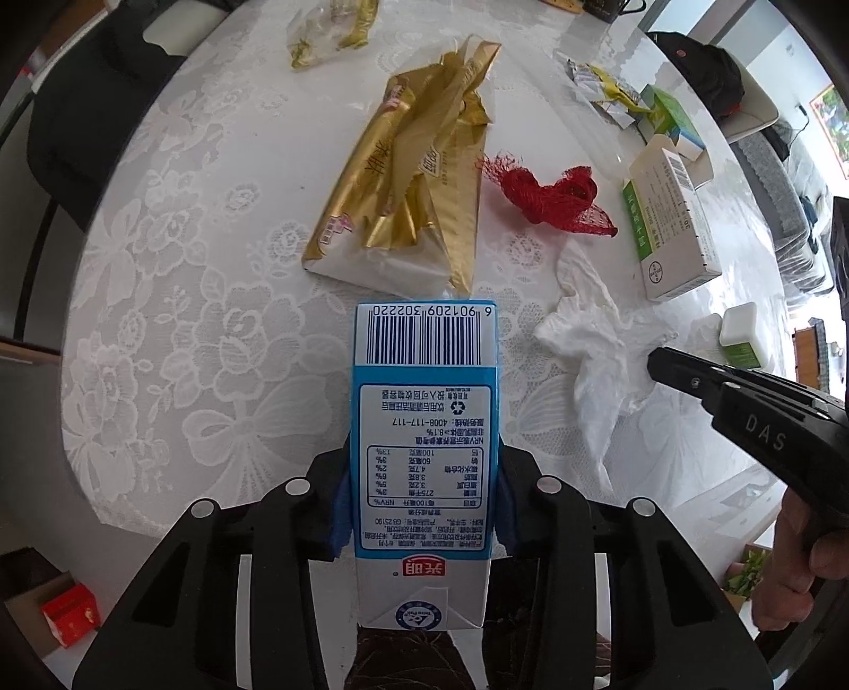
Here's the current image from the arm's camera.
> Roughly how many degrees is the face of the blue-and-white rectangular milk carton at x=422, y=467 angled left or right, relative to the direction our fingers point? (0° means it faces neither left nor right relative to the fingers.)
2 degrees left
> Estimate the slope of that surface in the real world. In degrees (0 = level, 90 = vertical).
8 degrees
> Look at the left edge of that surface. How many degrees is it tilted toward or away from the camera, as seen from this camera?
1 degree away
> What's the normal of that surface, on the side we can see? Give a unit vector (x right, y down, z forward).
[-0.01, -0.15, -0.99]
